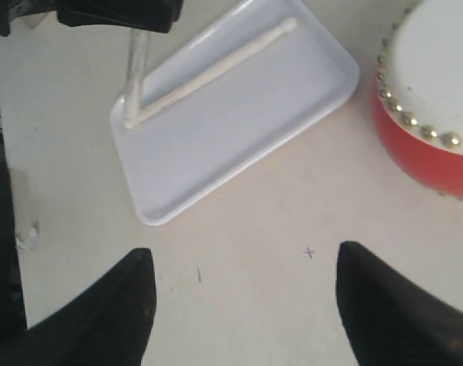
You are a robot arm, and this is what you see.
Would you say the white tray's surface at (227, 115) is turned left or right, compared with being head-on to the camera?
Left
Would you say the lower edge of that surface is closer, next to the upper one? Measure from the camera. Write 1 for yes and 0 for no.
1
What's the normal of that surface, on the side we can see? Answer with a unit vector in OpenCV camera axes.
[-0.47, -0.31, -0.83]
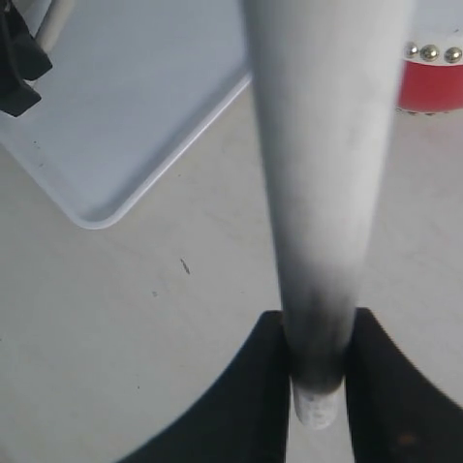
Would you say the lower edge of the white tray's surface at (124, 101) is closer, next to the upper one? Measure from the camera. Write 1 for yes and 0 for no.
1
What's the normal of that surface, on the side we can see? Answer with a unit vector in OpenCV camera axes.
[-0.30, -0.07, -0.95]
